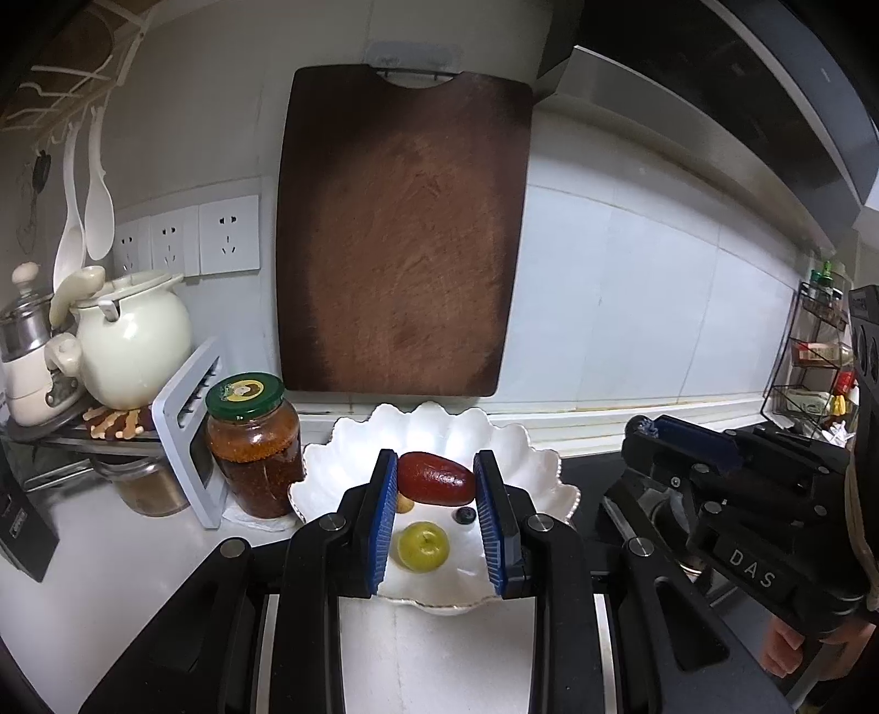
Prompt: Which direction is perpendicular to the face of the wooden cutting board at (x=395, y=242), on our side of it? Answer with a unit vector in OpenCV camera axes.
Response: (0.13, 0.38, -0.92)

